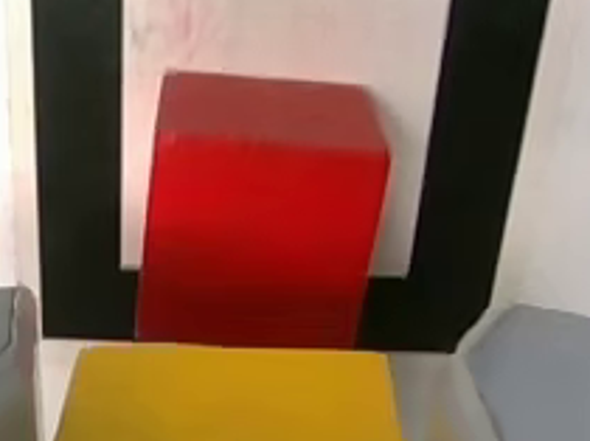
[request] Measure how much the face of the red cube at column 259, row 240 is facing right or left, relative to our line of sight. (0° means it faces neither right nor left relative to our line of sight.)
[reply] Right by 2°
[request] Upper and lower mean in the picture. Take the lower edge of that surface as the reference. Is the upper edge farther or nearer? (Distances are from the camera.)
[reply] Nearer
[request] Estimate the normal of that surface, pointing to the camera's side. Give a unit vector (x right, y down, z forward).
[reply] x=0.06, y=0.40, z=-0.92
